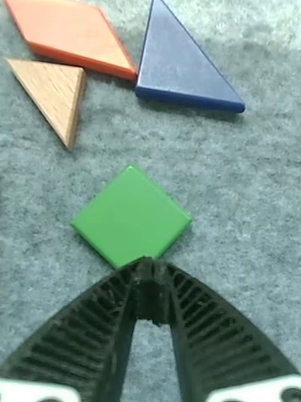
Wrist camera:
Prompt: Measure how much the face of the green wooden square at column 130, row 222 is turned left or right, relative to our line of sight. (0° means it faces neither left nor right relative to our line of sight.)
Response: left by 5 deg

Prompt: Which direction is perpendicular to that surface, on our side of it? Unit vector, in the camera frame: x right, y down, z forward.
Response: x=-0.03, y=-0.16, z=-0.99

